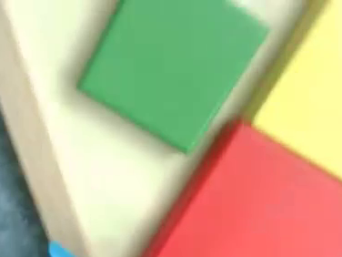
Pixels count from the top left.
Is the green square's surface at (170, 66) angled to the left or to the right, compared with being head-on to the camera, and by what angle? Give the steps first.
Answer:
Normal (right, down, forward): [0.17, 0.18, -0.97]
Result: right by 10°
